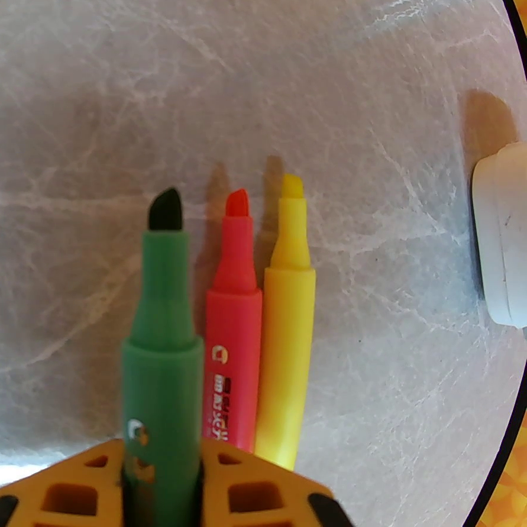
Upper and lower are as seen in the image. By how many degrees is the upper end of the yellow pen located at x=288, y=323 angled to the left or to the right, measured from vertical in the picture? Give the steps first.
Ends: upper x=289, y=174; lower x=273, y=469
Result: 3° right.
